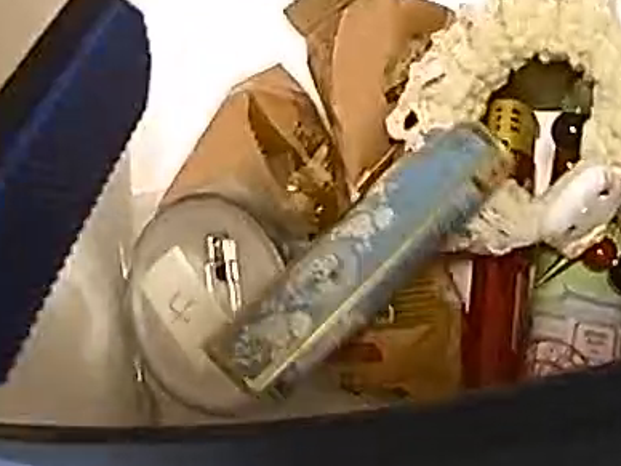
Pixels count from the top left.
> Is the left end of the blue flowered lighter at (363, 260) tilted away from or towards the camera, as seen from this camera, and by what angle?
4 degrees towards
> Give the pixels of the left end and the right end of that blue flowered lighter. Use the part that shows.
(229, 381) and (493, 133)
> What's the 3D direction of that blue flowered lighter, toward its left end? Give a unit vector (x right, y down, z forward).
[-0.72, 0.69, -0.05]
